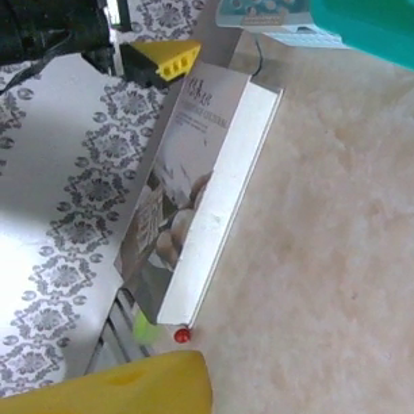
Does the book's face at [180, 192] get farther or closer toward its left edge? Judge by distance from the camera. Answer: Farther
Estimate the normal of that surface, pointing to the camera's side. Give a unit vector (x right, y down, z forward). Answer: (-0.88, -0.23, -0.41)
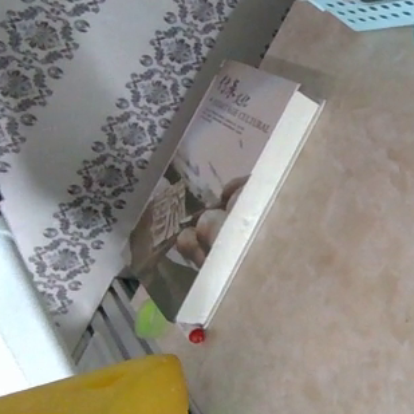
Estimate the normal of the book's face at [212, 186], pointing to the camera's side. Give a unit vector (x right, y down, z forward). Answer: (-0.80, -0.31, -0.51)
